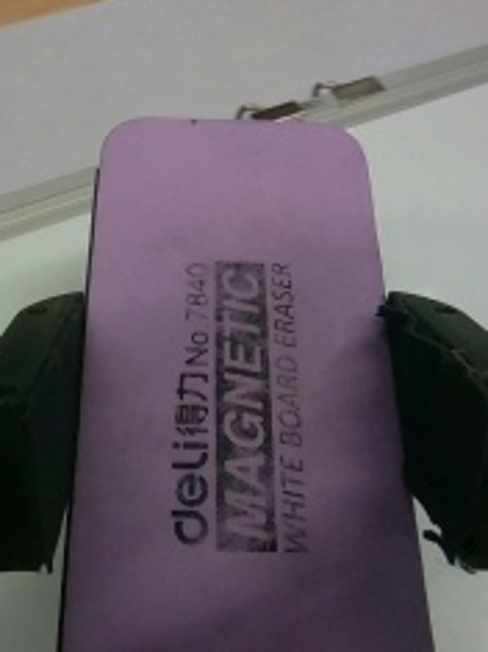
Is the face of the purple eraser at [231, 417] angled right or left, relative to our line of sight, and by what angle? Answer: 7° right
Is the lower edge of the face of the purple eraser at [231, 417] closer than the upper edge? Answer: yes
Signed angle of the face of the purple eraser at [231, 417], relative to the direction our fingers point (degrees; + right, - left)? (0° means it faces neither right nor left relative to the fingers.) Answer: 3
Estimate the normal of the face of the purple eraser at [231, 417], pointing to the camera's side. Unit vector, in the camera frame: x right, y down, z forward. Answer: [0.14, -0.40, -0.90]
